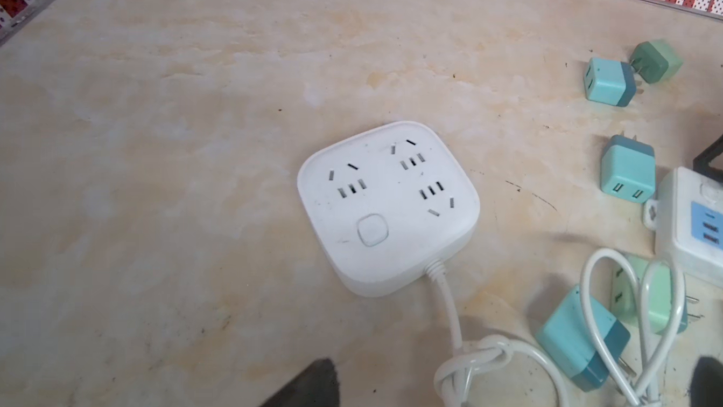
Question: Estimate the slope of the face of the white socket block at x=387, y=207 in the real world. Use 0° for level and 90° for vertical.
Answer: 1°

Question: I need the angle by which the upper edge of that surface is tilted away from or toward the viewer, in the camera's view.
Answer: Away from the viewer by 29°

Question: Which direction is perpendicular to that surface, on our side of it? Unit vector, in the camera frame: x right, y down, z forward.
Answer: [-0.09, -0.49, -0.87]

